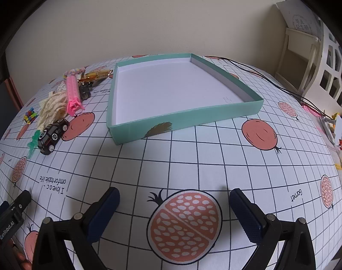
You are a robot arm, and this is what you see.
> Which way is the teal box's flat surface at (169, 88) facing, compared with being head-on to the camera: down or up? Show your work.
Normal (right, down, forward): [-0.01, -0.67, -0.74]
Result: up
